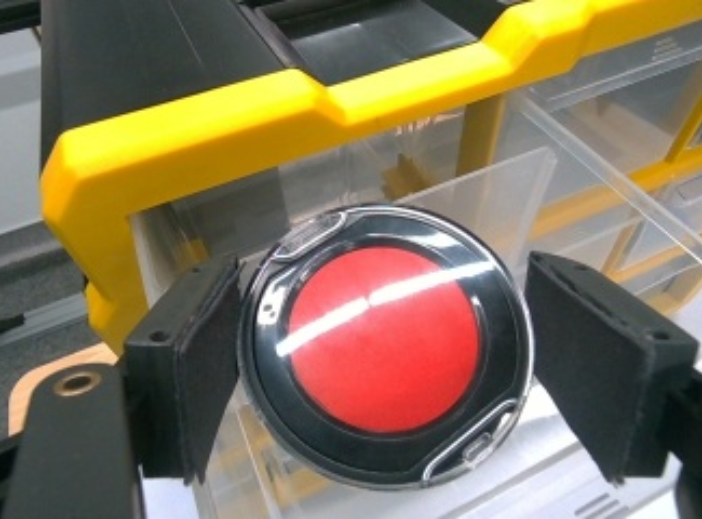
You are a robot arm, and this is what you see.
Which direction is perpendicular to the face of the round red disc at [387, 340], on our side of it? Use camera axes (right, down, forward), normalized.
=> [0.04, -0.22, -0.97]
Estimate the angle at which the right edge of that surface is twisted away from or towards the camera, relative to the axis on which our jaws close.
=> 0°
